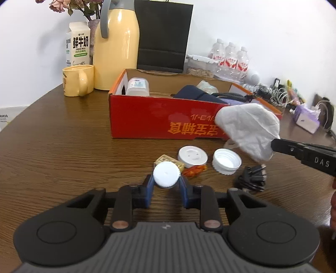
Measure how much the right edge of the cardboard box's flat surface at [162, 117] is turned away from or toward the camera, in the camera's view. 8 degrees away
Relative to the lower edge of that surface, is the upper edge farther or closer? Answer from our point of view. closer
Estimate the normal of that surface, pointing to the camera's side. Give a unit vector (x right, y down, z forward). [0.14, 0.60, -0.78]
